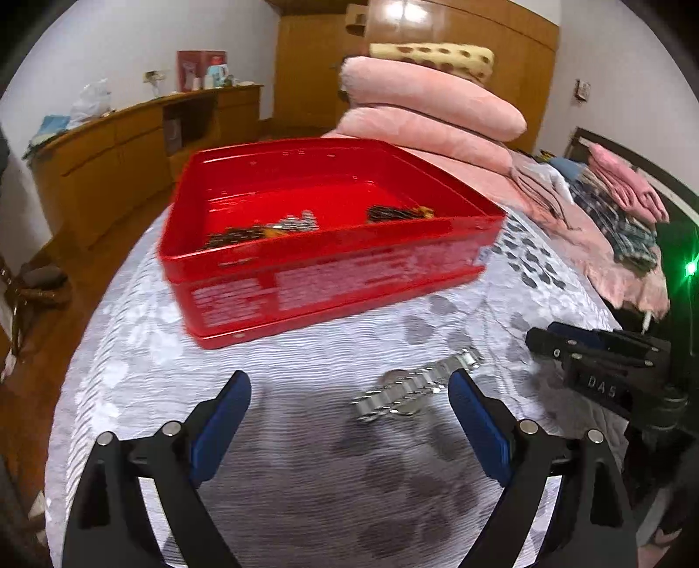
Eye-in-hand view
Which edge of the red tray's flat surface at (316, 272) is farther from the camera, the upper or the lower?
The lower edge
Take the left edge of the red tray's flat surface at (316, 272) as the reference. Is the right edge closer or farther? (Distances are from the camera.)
Farther
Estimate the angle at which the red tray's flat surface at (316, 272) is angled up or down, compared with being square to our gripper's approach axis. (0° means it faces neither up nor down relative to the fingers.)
Down by 31°
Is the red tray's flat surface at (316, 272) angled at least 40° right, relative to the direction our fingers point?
No
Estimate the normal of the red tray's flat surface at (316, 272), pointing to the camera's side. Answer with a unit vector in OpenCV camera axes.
(0.40, 0.63, -0.66)
